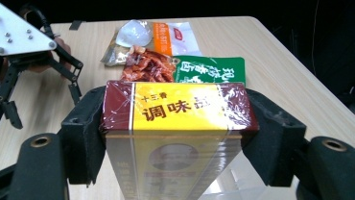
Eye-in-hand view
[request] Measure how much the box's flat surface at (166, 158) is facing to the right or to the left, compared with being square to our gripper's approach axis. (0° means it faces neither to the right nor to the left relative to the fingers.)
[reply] 2° right
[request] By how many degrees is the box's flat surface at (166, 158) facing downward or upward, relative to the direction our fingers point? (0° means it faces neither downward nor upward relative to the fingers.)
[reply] 30° down
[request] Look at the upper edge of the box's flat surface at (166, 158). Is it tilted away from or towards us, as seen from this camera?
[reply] towards
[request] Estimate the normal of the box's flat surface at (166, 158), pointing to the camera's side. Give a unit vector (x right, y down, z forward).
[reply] x=0.11, y=0.79, z=-0.61
